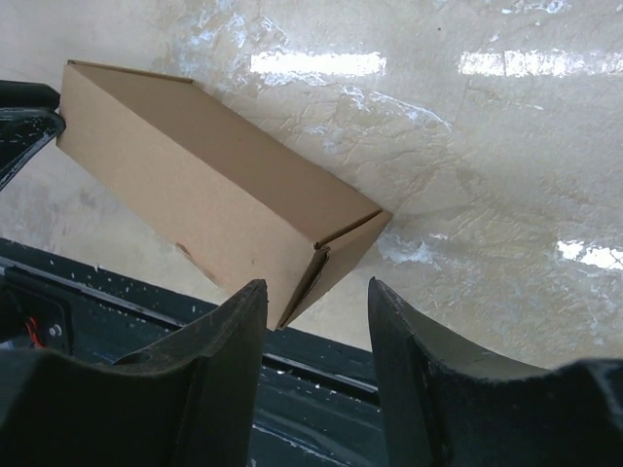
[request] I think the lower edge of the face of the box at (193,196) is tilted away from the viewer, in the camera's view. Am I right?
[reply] yes
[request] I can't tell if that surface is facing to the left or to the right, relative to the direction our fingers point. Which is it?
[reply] left
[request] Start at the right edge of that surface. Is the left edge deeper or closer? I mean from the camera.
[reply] deeper
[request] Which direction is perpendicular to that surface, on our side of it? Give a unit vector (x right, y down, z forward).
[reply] [-0.45, 0.19, -0.87]
